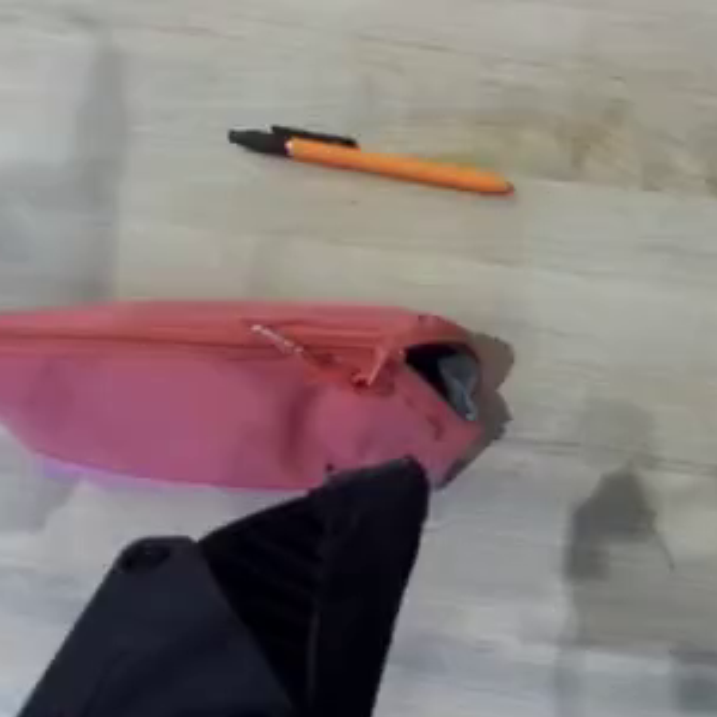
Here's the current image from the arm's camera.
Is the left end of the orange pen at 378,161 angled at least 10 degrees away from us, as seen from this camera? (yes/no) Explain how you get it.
Ends: left 230,131; right 512,189
Axis, right to left (right, down, forward): x=-0.91, y=-0.20, z=0.36
Result: Yes.
